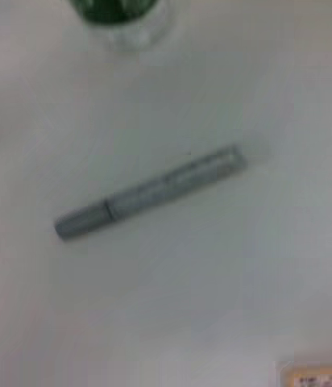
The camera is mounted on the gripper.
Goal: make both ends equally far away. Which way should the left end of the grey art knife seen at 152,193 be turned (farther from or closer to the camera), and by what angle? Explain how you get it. Ends: left 57,234; right 243,154
Axis, right to left (right, down, forward): x=-0.91, y=0.39, z=0.09
Result: Turn it closer to the camera by 7°
